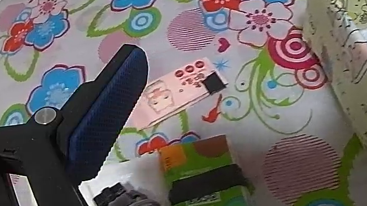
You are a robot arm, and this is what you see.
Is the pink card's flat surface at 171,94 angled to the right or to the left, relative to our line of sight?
left
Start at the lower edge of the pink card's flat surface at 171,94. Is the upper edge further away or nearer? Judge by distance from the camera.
further away
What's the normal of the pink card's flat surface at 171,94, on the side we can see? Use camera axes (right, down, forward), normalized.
(-0.28, -0.48, -0.83)
